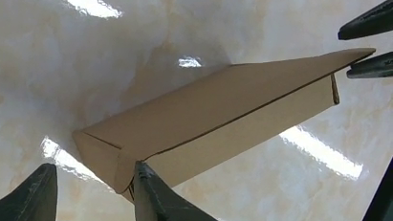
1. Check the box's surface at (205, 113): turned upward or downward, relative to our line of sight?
up
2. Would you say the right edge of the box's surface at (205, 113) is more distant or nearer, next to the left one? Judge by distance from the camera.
nearer
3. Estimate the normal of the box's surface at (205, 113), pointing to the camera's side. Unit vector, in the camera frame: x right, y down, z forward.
x=-0.27, y=-0.92, z=-0.27
